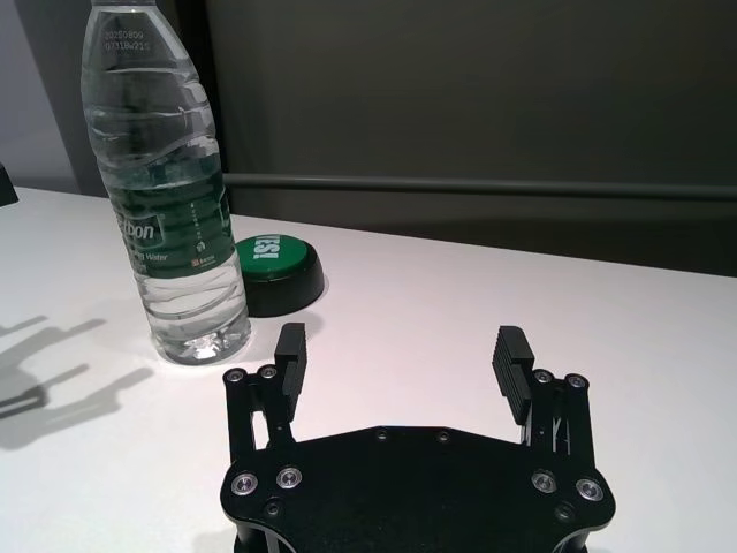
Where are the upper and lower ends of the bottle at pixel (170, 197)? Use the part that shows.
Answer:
(121, 0) and (212, 361)
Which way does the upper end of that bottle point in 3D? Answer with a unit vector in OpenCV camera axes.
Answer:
(-0.03, -0.88, -0.48)
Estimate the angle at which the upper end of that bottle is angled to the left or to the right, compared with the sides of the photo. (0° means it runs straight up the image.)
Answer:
14 deg left.
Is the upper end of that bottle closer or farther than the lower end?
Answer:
Closer.
